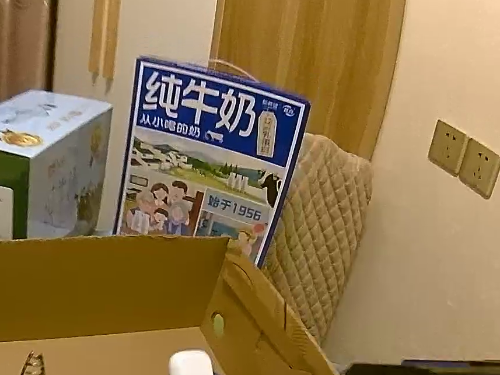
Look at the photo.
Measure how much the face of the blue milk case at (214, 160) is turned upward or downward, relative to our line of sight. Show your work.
Normal (right, down, forward): [-0.02, 0.33, -0.95]
Result: 16 deg down
